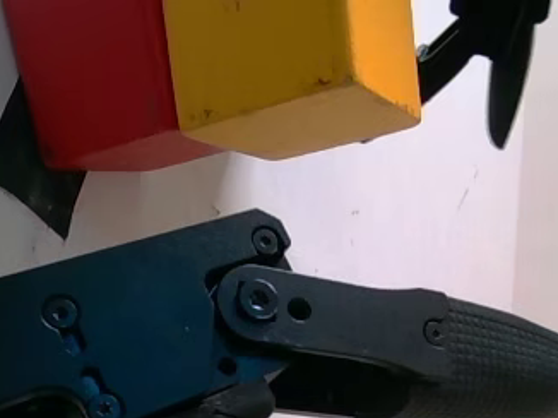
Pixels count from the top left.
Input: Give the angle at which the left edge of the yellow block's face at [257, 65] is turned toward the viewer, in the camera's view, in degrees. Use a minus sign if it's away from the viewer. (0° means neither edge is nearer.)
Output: -35
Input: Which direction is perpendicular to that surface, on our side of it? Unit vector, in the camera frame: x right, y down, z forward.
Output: [-0.54, 0.01, -0.84]
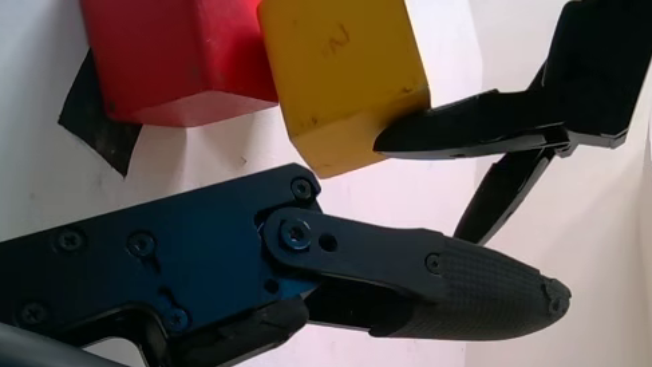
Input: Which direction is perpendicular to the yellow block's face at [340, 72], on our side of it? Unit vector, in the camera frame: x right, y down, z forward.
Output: [-0.11, 0.00, -0.99]
